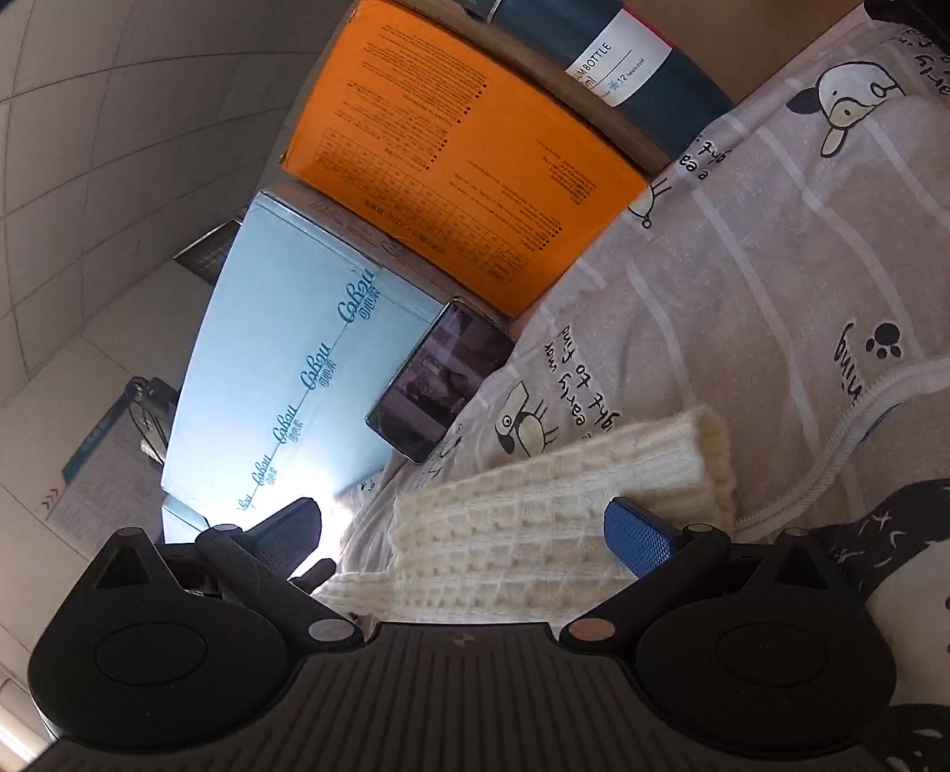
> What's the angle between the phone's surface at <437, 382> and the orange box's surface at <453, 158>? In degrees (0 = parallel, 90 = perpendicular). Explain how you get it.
Normal (right, down, forward): [-0.20, 0.31, -0.93]
Other normal: [-0.24, 0.70, -0.68]
Result: 27°
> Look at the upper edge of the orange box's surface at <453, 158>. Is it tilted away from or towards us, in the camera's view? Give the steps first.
Normal (right, down, forward): [-0.24, 0.70, -0.68]
Result: towards us
